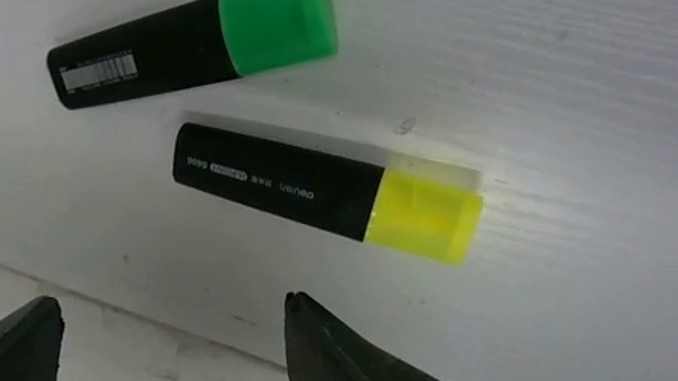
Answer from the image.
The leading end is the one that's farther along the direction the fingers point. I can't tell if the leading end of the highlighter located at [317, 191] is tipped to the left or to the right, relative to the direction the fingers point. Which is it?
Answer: to the left
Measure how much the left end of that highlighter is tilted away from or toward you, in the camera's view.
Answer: away from me by 7°
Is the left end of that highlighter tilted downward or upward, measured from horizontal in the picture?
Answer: upward
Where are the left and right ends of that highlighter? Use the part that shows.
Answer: [173, 148] and [472, 238]
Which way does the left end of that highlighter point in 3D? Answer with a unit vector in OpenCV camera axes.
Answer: (-0.95, -0.30, 0.08)
